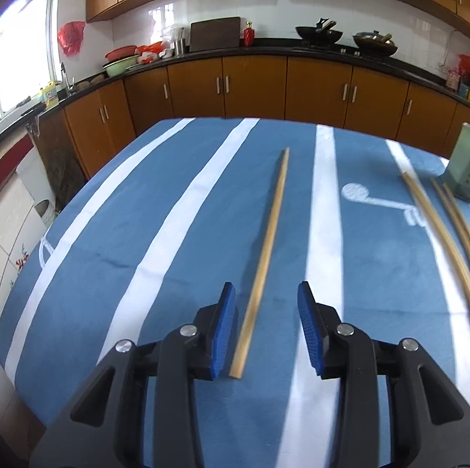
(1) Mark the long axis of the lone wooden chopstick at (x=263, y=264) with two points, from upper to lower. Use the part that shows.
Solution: (x=289, y=148) and (x=236, y=379)
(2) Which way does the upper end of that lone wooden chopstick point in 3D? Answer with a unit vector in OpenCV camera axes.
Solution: x=0.27, y=-0.74, z=0.62
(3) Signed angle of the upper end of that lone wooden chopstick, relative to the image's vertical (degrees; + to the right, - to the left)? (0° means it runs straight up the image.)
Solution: 13
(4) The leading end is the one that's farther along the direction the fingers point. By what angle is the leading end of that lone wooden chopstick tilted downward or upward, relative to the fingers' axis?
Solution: 34° upward
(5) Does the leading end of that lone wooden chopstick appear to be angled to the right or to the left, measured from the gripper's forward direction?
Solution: To the right
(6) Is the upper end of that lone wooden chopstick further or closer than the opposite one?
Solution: Further
